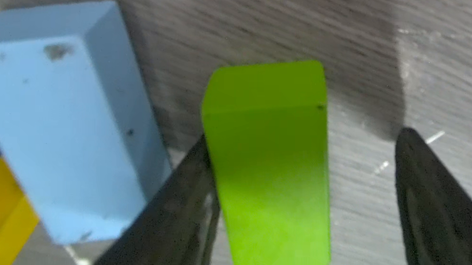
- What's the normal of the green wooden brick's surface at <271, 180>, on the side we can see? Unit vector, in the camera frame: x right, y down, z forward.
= x=-0.15, y=0.73, z=-0.67
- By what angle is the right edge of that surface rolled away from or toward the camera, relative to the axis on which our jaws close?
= 0°
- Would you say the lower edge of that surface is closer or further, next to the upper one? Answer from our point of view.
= further
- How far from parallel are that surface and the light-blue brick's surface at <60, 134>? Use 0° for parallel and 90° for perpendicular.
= 4°
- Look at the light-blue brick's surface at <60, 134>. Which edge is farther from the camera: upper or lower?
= lower
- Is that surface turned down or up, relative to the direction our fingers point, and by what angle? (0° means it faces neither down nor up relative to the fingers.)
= 4° up
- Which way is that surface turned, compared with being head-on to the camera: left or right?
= left
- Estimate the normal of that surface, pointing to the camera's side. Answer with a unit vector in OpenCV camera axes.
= x=-0.08, y=0.74, z=-0.66
